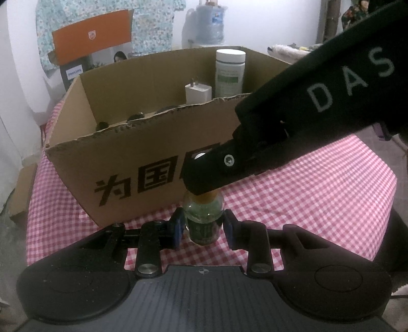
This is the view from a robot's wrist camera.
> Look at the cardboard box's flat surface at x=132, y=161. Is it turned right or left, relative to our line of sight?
right
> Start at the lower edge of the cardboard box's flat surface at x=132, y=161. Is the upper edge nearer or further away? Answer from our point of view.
nearer
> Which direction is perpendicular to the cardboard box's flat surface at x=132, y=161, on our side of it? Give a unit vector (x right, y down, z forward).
[0.43, 0.66, -0.62]
